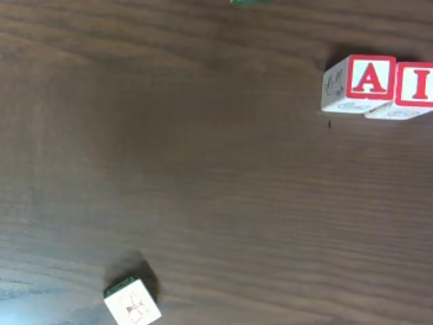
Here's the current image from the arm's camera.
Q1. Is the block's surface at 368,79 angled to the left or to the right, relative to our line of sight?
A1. right

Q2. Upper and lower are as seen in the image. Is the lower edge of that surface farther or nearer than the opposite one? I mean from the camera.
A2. nearer

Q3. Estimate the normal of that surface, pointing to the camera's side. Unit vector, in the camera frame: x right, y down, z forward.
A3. x=0.30, y=-0.17, z=-0.94

